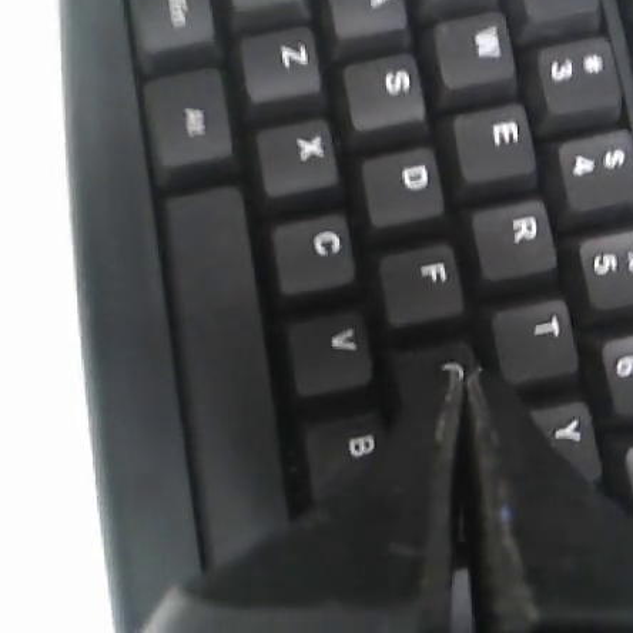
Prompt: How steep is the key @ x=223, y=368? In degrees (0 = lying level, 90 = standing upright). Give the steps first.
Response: Ends: lower x=249, y=556; upper x=198, y=190
Axis, upper to lower (right, down, forward): x=0.16, y=0.98, z=-0.10
Up: x=-0.21, y=-0.05, z=-0.98
Result: 1°

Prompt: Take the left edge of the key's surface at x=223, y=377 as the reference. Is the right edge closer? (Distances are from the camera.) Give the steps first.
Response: Normal (right, down, forward): x=-0.28, y=-0.05, z=-0.96
Result: yes

